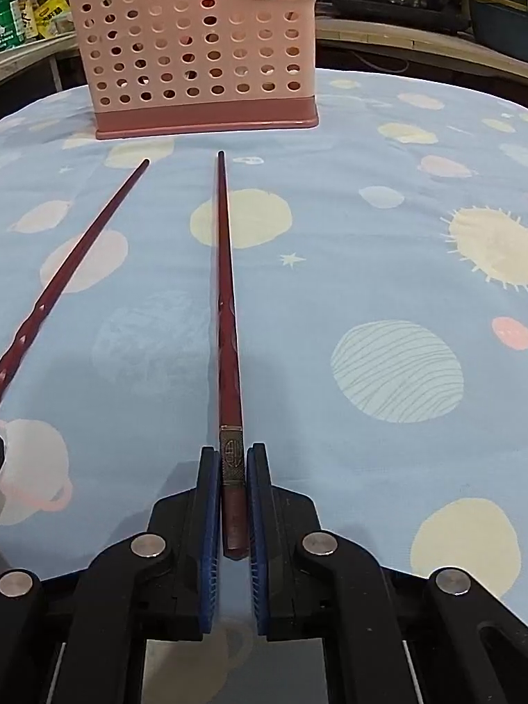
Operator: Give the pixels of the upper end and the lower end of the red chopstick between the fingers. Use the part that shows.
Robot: column 220, row 151 and column 236, row 559
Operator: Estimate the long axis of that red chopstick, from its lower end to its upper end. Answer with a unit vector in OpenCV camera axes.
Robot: x=-0.09, y=-0.75, z=0.66
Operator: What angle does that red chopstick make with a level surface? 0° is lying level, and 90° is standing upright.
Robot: 2 deg
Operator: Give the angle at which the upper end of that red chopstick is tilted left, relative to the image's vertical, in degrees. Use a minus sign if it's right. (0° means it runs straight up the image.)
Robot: 2
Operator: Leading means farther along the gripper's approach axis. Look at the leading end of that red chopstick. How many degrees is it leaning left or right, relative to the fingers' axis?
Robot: left by 3 deg
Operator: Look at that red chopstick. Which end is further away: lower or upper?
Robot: the upper end
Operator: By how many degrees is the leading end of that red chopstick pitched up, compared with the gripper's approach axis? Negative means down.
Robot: 34
